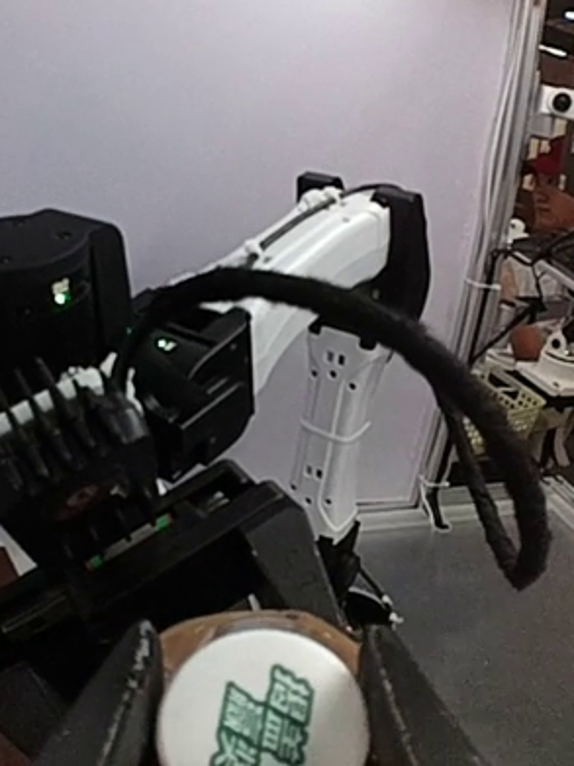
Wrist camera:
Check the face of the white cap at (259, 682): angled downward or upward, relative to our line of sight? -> Up
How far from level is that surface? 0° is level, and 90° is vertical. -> 29°
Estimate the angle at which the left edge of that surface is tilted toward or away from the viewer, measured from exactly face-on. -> Toward by 6°
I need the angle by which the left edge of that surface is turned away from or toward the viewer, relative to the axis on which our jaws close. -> Toward by 5°
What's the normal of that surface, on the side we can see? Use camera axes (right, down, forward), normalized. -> [0.13, -0.60, -0.79]
